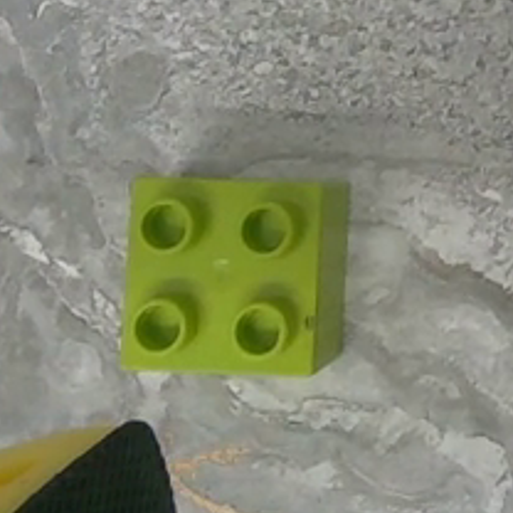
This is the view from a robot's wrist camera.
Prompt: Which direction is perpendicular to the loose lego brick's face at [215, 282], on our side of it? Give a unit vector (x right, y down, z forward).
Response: [-0.30, 0.07, -0.95]

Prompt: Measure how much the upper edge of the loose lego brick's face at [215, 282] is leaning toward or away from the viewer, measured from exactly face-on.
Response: 6° toward the viewer

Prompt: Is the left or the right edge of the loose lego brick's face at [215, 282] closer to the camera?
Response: the right edge

